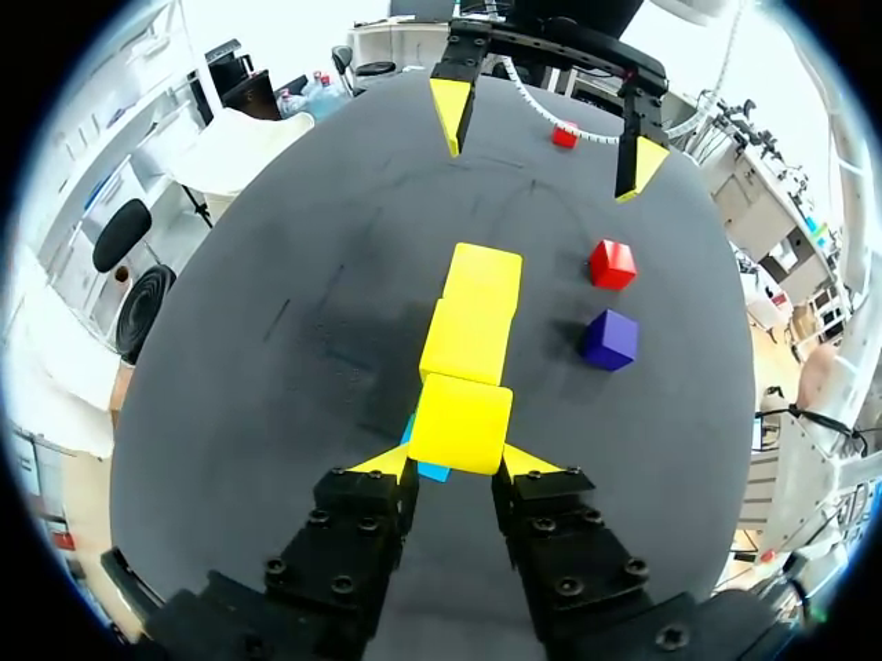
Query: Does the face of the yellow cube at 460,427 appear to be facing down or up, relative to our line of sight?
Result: up
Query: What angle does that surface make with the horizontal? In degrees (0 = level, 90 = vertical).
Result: 7 deg
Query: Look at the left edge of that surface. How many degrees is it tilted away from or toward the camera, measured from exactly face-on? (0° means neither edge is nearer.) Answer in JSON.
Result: {"direction": "away", "degrees": 2}
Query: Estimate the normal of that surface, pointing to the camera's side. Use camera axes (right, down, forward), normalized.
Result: [-0.09, -0.46, -0.88]
